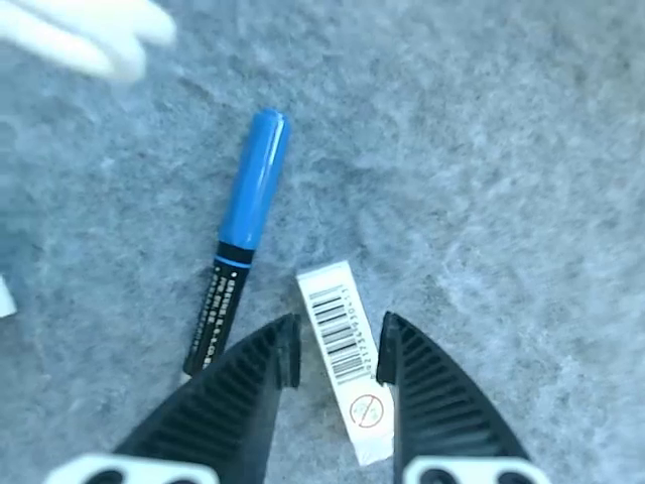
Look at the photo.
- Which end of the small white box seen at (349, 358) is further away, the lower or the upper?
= Lower
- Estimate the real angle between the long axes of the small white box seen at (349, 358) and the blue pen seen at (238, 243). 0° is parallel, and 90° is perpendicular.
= 33 degrees
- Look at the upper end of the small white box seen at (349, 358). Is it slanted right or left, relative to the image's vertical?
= Left
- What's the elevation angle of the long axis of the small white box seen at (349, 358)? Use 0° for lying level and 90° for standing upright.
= 1 degree
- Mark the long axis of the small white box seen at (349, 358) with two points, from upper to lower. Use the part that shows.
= (322, 266) and (380, 460)
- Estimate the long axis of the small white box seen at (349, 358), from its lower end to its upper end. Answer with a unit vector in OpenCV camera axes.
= [-0.28, -0.96, -0.08]
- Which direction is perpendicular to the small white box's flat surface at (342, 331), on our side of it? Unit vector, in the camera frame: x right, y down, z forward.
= [0.06, 0.02, -1.00]
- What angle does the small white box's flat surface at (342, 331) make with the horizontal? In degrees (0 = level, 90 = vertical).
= 4 degrees
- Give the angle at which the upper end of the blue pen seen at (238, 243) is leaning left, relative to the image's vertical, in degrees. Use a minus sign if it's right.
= -16
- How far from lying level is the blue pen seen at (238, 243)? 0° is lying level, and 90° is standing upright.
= 1 degree
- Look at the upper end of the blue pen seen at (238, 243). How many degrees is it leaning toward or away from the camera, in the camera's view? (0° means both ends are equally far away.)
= 9 degrees toward
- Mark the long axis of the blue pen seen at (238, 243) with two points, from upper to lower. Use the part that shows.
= (275, 110) and (199, 381)
